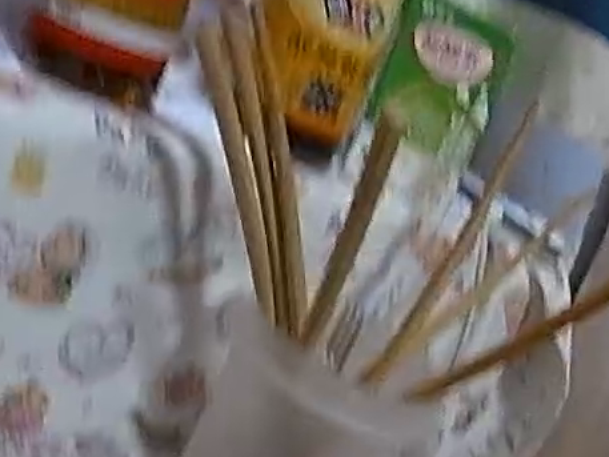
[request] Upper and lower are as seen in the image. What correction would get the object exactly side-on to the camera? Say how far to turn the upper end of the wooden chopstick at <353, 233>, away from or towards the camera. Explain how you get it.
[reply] Ends: upper <393, 117>; lower <306, 346>
Axis, lower to upper (right, down, forward): [0.22, -0.64, -0.74]
Result: turn it away from the camera by 48°
